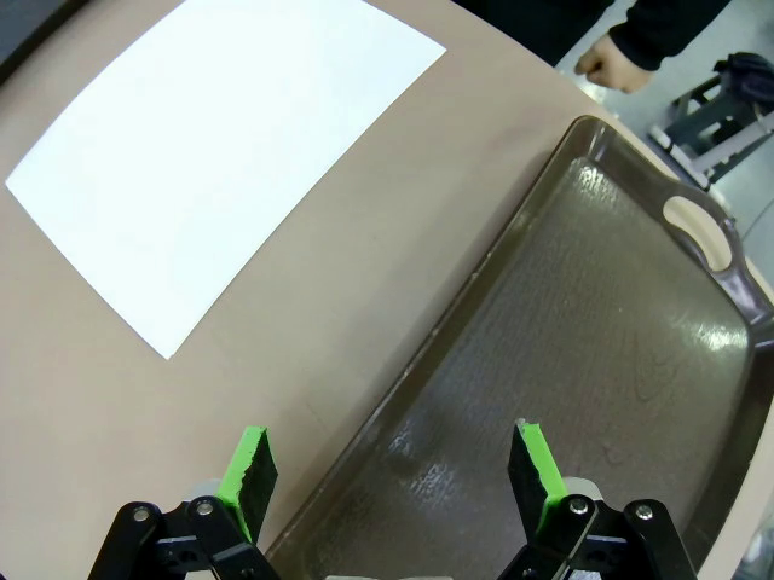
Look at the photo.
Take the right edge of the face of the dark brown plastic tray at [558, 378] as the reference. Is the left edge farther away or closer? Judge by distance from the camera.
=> closer
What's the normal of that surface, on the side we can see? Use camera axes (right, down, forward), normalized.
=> [0.14, -0.21, -0.97]
